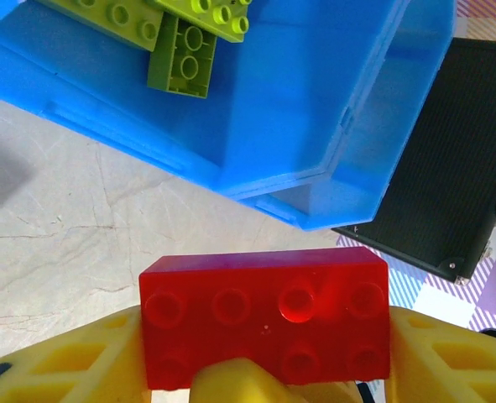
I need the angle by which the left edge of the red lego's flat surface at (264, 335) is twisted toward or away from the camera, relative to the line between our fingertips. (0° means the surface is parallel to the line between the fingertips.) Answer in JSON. {"direction": "toward", "degrees": 1}
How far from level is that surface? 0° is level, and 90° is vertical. 58 deg
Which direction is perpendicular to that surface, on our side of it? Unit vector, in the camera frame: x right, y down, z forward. (-0.03, 0.04, -1.00)
